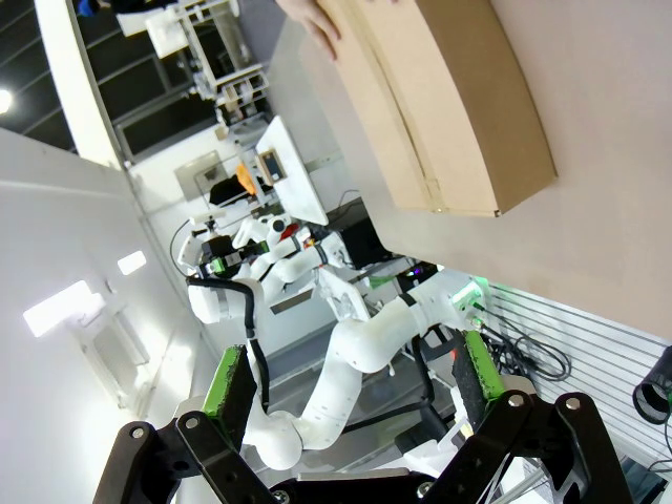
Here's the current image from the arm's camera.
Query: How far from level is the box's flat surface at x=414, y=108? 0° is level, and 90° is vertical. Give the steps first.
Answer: Normal (right, down, forward): (-0.88, 0.44, -0.20)
Up: (-0.88, 0.43, -0.19)
Result: 1 degree.
